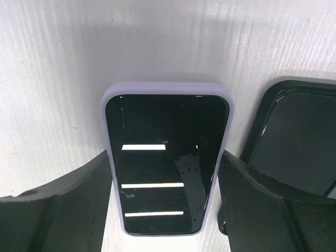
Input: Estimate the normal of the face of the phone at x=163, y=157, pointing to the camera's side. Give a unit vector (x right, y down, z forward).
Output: [0.04, 0.53, -0.85]
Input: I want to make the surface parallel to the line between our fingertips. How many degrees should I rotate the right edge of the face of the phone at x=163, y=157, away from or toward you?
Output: Turn it 3° toward me.
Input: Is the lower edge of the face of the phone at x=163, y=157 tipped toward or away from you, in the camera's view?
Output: Away.
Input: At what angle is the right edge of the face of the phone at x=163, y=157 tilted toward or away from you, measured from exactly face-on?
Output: 2° away.
